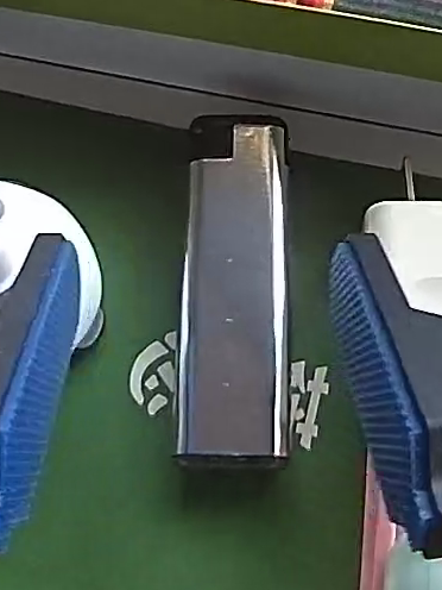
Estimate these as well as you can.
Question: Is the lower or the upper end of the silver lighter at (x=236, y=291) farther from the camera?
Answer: The upper end.

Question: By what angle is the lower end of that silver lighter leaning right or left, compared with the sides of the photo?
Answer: Left by 2 deg.

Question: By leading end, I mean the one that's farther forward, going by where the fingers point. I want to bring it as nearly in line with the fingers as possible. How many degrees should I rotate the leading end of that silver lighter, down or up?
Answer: Turn it down by 37 deg.

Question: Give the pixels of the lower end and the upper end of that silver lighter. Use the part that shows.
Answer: (x=228, y=464) and (x=242, y=116)

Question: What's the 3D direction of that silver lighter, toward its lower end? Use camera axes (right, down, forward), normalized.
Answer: [-0.04, 0.94, -0.35]

